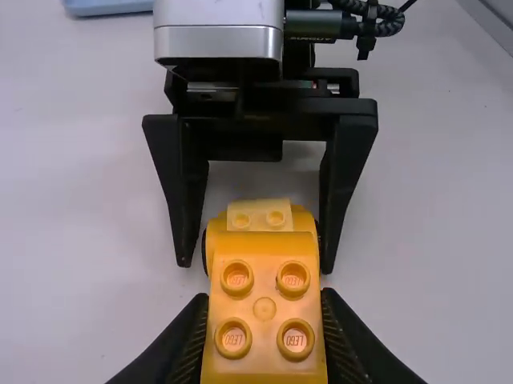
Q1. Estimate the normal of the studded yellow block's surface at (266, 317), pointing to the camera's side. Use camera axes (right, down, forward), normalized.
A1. (-0.02, -0.59, -0.81)

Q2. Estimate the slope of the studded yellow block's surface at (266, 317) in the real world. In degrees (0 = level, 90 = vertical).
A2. 4°

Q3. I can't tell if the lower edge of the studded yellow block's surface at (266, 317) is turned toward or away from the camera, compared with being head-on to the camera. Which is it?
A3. Toward the camera

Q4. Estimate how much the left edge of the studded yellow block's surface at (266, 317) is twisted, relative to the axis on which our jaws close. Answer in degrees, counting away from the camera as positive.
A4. 0

